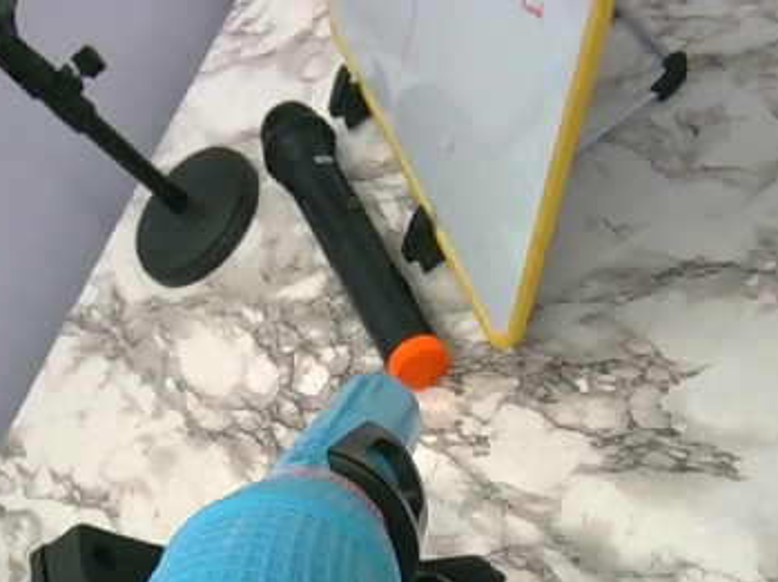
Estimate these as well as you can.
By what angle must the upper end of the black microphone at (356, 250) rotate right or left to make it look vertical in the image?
Turn it right by 29°
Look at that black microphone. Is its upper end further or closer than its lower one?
Further
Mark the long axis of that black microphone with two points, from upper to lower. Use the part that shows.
(276, 107) and (429, 384)
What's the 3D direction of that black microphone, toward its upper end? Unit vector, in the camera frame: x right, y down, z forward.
[-0.38, -0.64, 0.67]
